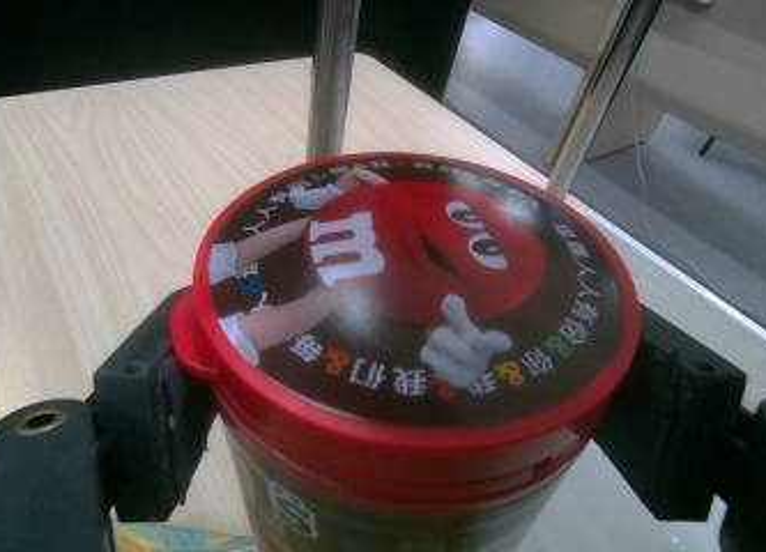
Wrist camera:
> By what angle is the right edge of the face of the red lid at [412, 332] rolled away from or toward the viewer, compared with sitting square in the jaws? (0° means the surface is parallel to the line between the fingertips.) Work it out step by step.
Normal (right, down, forward): [0.10, -0.71, -0.70]
Line between the fingertips: [1.00, 0.01, 0.08]
Result: 2° away from the viewer
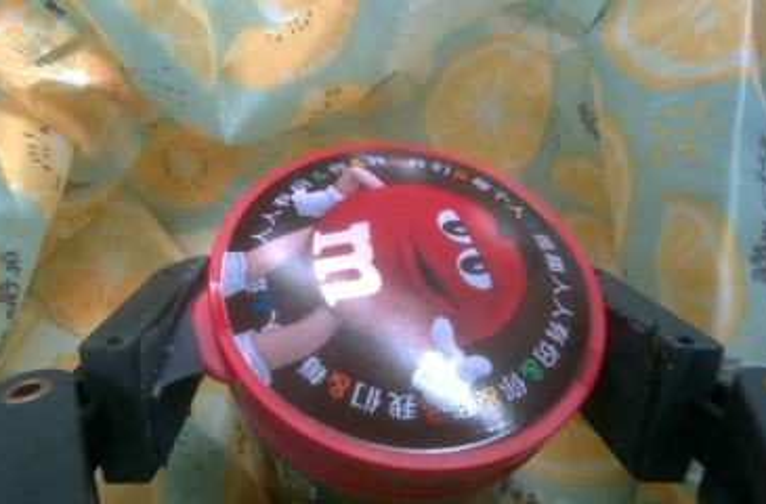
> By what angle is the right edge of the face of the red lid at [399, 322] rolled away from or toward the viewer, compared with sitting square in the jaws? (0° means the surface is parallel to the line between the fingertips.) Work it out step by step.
Normal (right, down, forward): [0.13, -0.61, -0.78]
Line between the fingertips: [0.99, 0.01, 0.12]
Result: 2° away from the viewer
